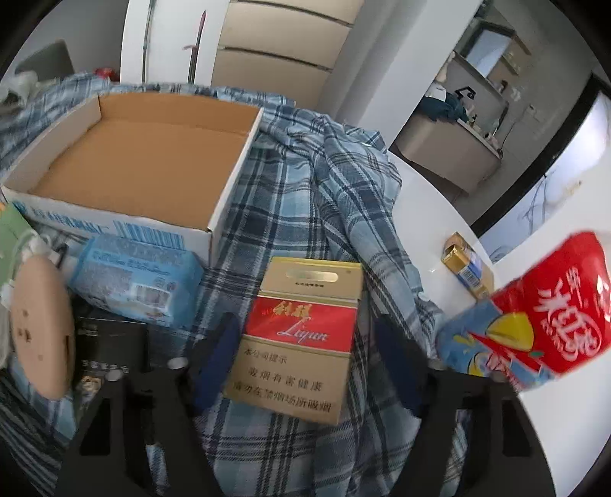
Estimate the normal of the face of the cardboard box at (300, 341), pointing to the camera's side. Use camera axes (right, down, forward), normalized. x=-0.10, y=-0.62, z=-0.78
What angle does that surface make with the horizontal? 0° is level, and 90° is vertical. 26 degrees.
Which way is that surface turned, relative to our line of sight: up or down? Up.
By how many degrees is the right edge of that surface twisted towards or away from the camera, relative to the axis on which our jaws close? Towards the camera by 6 degrees.
